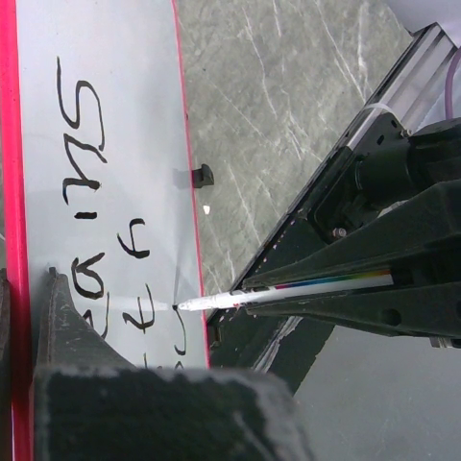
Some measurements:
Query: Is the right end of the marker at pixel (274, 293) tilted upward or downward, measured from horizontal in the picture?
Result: Up
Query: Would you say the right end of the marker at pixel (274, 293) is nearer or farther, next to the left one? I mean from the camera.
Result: Nearer
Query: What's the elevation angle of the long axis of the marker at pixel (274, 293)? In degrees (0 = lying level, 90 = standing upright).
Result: 61°
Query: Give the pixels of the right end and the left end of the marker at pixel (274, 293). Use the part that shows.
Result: (392, 276) and (178, 307)
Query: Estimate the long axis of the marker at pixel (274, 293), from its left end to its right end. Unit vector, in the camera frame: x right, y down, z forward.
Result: x=0.90, y=-0.25, z=-0.34
